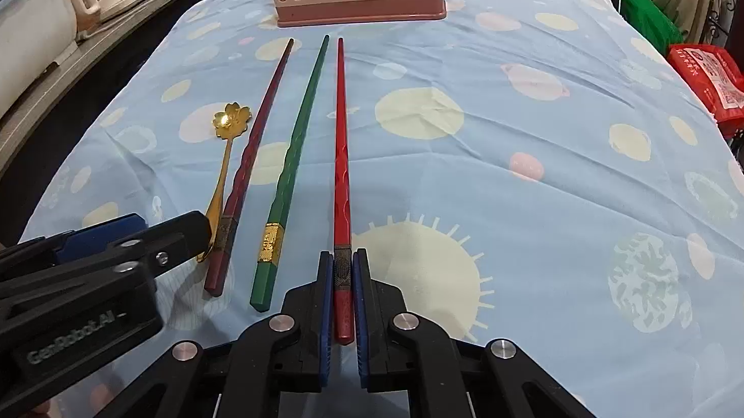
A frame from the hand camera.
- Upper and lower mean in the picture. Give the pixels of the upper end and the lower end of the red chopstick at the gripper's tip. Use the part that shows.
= [340, 38] and [344, 345]
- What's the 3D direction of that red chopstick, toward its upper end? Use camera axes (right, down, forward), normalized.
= x=-0.07, y=-0.81, z=0.59
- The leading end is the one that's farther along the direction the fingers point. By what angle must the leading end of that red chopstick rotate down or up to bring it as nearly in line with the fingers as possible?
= turn it down by 35°
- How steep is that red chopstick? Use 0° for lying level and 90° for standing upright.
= 2°
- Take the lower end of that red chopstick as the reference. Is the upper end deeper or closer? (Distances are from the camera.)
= deeper
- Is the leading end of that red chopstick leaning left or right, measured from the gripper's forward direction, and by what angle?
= left by 1°
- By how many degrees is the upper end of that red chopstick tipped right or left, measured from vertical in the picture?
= left by 1°
